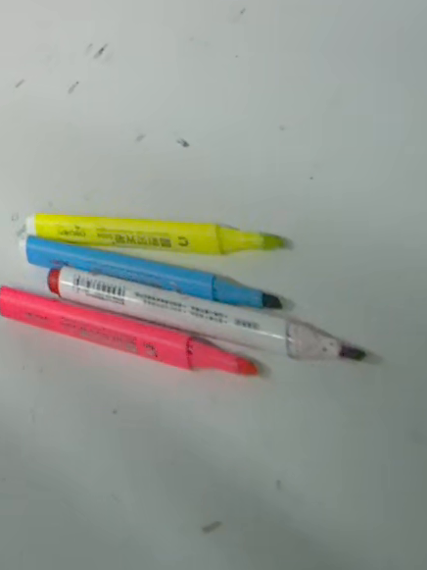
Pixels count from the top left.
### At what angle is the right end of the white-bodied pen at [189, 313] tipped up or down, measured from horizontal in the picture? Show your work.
Ends: right [365, 356]; left [48, 278]
Result: down by 14 deg

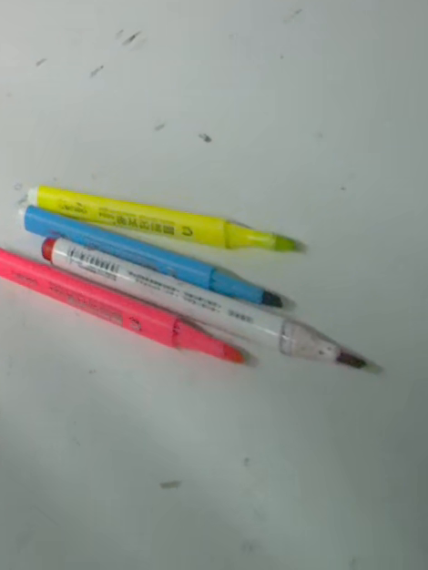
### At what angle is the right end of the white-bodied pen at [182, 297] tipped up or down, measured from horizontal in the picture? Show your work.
Ends: right [366, 364]; left [41, 247]
Result: down by 20 deg

